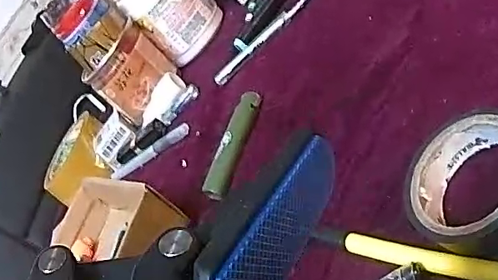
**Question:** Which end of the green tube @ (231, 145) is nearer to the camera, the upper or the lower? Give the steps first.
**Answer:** Ends: upper (254, 91); lower (210, 198)
Axis, lower to upper (right, down, forward): x=0.39, y=-0.85, z=0.36
Result: lower

